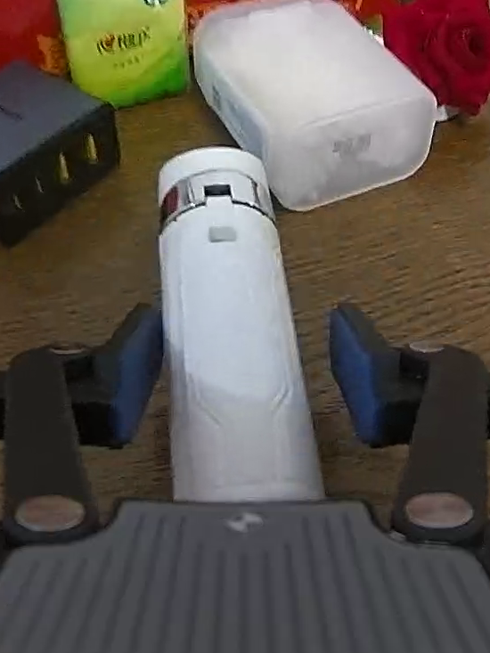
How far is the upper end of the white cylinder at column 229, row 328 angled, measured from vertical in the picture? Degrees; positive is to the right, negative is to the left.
-7

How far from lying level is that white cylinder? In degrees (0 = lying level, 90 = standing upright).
3°

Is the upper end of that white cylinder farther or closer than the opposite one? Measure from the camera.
Farther

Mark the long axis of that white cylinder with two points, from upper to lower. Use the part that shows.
column 209, row 147 and column 251, row 509

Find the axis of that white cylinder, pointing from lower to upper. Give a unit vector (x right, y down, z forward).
(-0.11, -0.84, 0.53)

